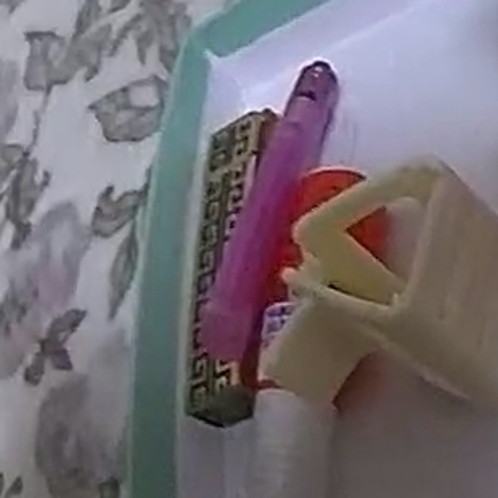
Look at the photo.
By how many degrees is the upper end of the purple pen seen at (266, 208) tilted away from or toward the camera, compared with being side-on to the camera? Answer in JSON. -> {"direction": "away", "degrees": 36}
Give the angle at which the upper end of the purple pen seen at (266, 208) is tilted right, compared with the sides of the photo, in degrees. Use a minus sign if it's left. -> 21
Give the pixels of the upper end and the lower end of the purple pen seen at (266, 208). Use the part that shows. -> (328, 65) and (214, 356)
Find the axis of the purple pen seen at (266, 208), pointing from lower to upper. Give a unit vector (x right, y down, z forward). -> [0.30, -0.78, 0.54]
